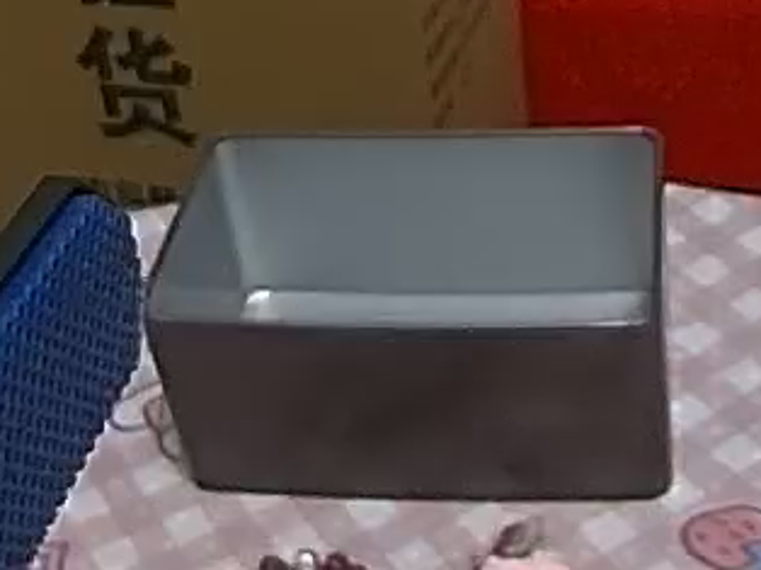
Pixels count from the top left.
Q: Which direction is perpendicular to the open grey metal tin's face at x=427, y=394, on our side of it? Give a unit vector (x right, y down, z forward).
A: [-0.15, 0.62, -0.77]
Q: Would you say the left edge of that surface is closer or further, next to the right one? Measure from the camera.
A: further
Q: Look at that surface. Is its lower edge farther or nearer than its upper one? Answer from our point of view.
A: farther
